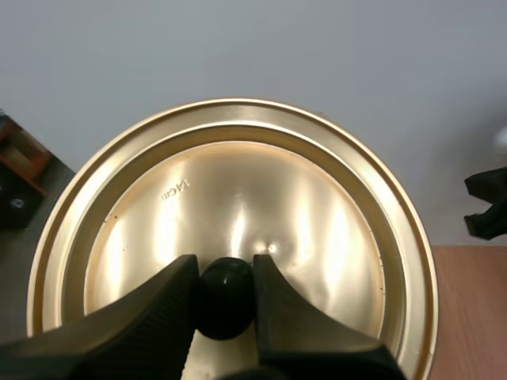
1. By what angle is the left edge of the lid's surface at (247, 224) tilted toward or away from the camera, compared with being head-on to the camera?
3° away from the camera
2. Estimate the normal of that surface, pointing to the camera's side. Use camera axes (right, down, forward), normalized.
(-0.04, -0.20, -0.98)
